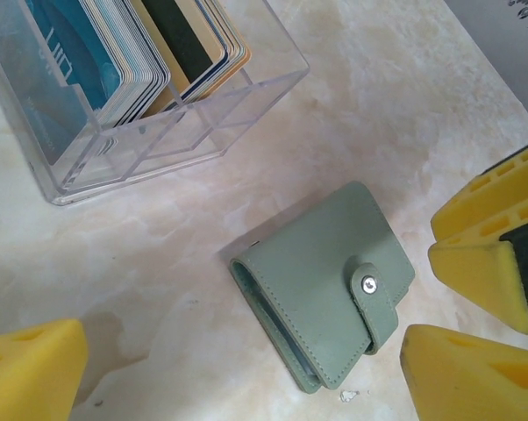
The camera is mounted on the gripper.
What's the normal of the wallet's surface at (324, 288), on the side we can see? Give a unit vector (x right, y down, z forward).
x=0.51, y=-0.36, z=-0.78

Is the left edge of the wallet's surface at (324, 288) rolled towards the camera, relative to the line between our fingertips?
Yes.

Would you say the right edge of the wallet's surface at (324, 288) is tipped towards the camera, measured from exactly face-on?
No.

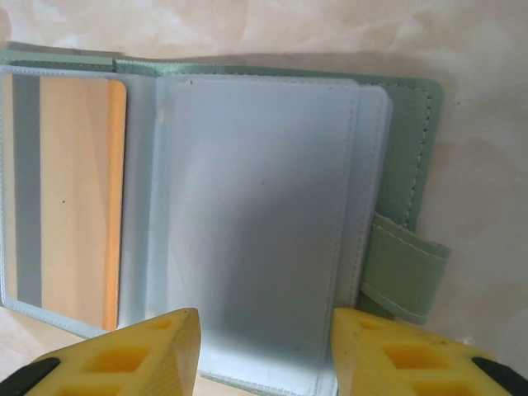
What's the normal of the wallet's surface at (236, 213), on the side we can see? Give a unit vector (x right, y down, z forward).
x=-0.28, y=0.14, z=-0.95

